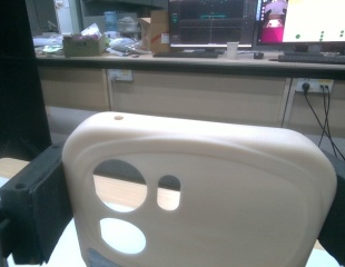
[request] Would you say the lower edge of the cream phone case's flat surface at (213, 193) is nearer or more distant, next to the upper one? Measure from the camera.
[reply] More distant
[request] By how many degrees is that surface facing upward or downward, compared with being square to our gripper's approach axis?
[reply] Down by 1 degree
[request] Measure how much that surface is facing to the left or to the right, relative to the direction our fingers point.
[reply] Left by 11 degrees
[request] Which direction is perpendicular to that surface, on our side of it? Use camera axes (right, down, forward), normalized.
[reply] x=-0.14, y=0.31, z=-0.94
